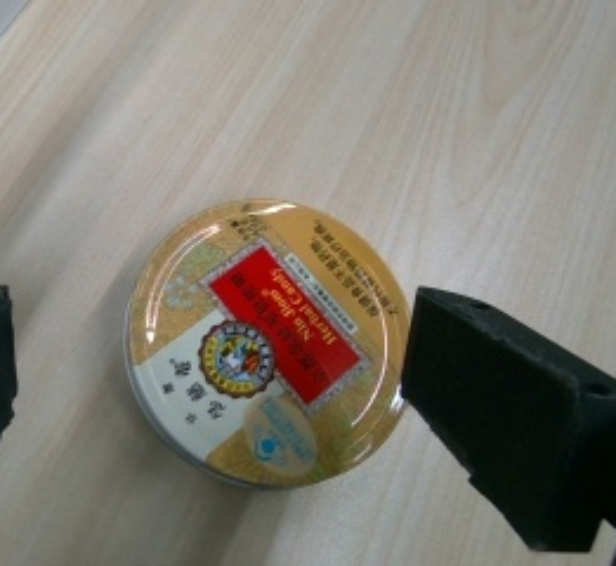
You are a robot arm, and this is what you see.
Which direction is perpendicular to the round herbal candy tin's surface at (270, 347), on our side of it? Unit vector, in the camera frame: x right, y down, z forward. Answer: [0.33, -0.32, -0.89]
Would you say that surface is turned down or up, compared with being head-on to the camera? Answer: up
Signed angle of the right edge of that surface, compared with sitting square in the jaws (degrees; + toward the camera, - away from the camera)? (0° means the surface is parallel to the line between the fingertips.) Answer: -4
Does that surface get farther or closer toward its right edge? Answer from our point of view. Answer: farther
